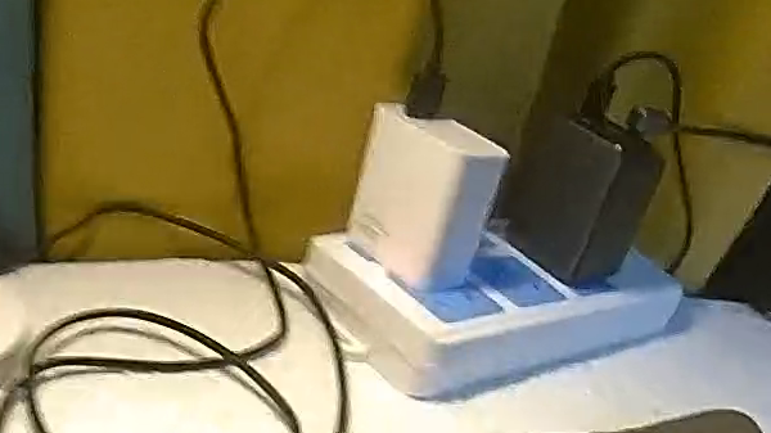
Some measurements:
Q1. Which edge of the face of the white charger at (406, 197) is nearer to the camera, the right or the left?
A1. Right

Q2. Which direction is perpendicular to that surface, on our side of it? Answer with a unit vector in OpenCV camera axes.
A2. x=-0.67, y=0.09, z=-0.73

